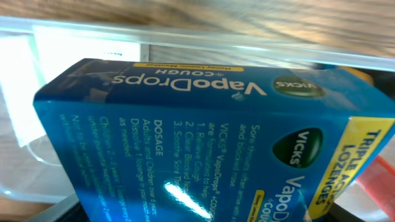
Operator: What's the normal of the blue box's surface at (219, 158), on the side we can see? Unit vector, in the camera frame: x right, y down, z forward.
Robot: (-0.04, 0.51, -0.86)
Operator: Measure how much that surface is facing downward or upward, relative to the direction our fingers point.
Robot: 5° down
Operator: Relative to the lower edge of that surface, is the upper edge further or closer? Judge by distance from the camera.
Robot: closer
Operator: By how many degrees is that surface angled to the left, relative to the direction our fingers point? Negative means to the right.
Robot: 2
